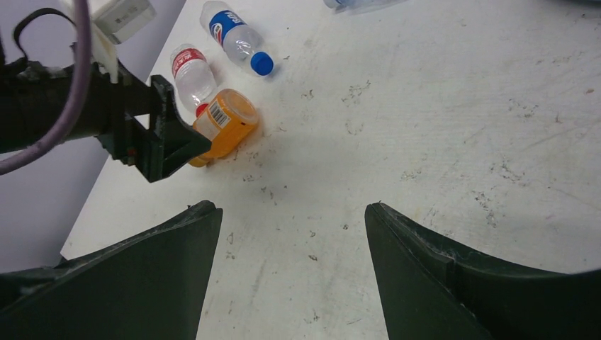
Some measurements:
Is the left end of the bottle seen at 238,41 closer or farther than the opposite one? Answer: farther
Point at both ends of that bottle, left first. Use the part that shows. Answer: 201,7 and 271,71
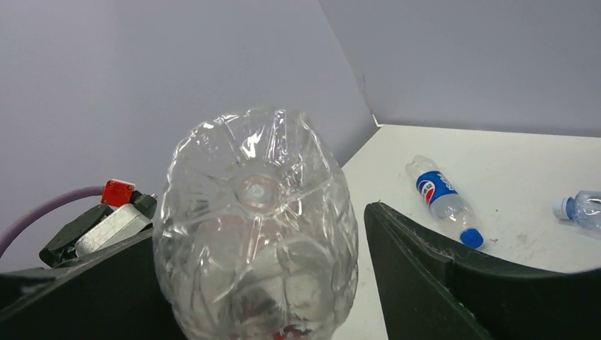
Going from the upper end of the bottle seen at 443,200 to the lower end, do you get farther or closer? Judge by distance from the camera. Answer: closer
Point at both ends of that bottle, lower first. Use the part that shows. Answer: 477,247 and 412,158
